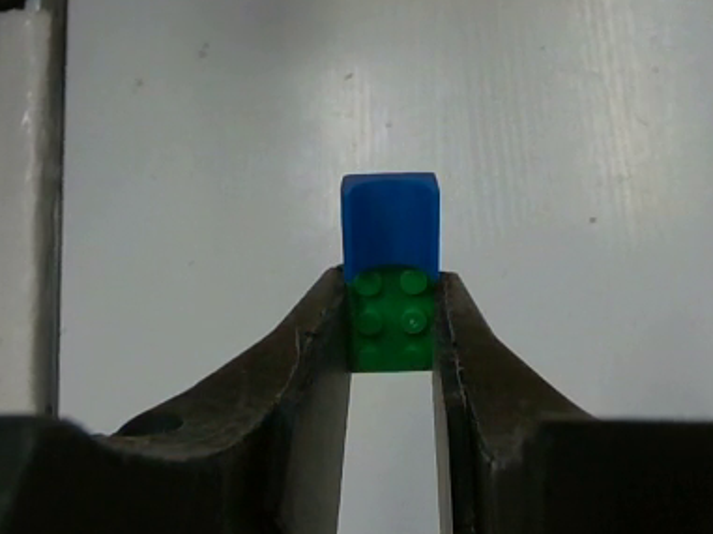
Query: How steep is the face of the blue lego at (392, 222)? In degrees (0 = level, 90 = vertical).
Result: 36 degrees.
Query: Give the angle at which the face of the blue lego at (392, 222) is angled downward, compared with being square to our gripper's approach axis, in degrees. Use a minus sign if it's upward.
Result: -26
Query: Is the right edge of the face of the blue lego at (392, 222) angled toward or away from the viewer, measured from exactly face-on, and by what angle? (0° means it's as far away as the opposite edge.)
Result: Away by 3 degrees.
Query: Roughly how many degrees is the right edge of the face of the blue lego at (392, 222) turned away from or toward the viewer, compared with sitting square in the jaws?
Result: Away by 6 degrees.
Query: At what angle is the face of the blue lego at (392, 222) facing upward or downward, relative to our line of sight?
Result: Down by 26 degrees.
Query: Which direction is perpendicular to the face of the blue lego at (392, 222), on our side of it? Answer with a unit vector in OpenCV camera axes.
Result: (0.01, 0.50, -0.87)
